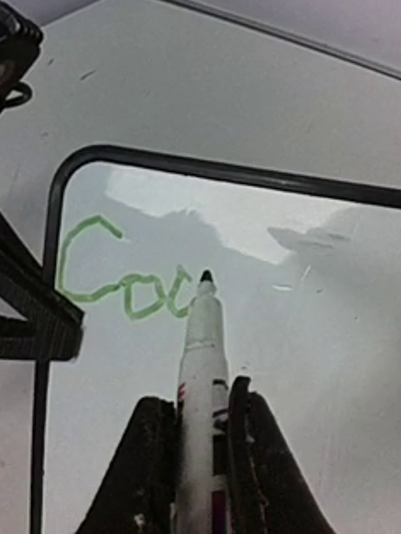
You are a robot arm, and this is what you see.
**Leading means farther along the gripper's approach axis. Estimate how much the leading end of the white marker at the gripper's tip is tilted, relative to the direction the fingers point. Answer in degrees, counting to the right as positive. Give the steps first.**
Ends: upper x=205, y=272; lower x=201, y=533
Axis, lower to upper (right, down, forward): x=0.01, y=-0.42, z=0.91
Fingers: x=-0.01, y=-0.65, z=0.76
Result: 1

